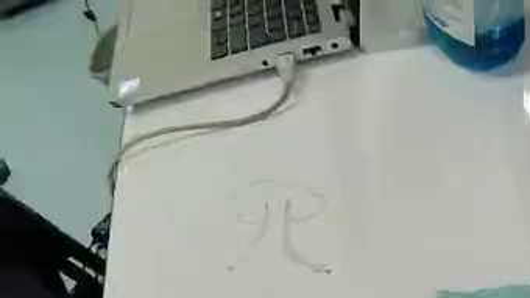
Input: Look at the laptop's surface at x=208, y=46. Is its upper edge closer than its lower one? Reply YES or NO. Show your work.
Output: Normal (right, down, forward): [-0.44, -0.70, -0.56]
Result: NO
